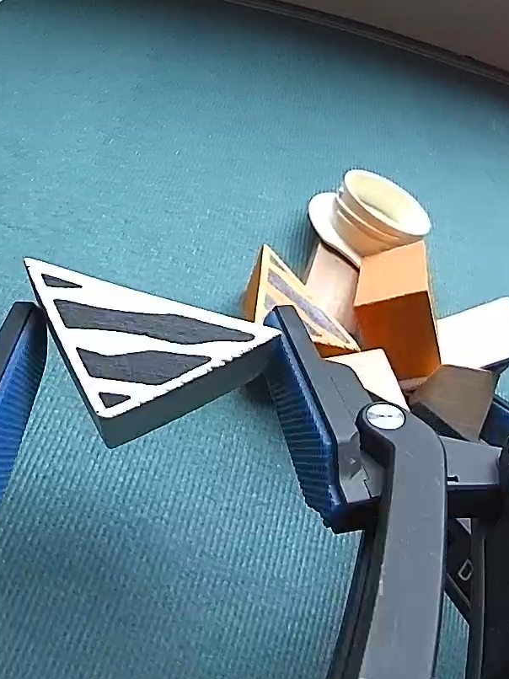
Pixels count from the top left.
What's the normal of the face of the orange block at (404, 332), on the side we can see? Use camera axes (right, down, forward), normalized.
(-0.24, 0.54, -0.81)
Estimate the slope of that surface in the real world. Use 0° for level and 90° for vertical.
71 degrees
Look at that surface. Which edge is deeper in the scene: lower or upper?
lower
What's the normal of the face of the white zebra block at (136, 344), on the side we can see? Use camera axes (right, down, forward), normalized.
(0.22, -0.45, -0.86)
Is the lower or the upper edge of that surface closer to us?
lower
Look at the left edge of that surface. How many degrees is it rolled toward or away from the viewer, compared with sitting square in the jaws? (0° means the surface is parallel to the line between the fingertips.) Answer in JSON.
{"direction": "toward", "degrees": 3}
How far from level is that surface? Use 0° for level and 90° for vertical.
5 degrees
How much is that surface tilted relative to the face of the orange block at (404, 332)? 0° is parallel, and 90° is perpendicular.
66 degrees
